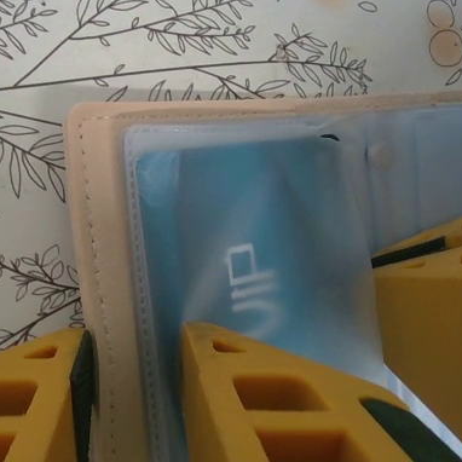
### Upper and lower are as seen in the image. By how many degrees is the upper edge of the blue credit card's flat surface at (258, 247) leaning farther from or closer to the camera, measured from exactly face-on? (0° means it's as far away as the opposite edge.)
6 degrees closer

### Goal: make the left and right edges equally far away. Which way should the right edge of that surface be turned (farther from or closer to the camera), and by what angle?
turn it 33 degrees closer to the camera

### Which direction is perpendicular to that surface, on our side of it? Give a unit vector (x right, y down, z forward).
x=0.50, y=0.06, z=-0.87

